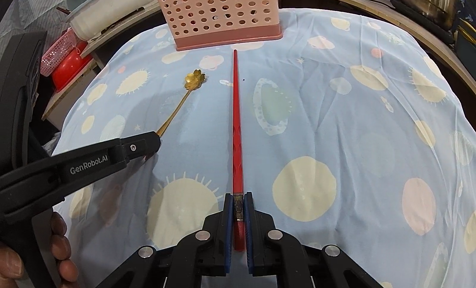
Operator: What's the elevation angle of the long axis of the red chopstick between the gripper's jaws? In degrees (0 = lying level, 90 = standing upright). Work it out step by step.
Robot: Ends: upper <235, 49>; lower <239, 251>
Axis, lower to upper (right, down, forward): x=-0.02, y=-0.81, z=0.59
Up: x=-0.18, y=-0.54, z=-0.82
Result: 2 degrees
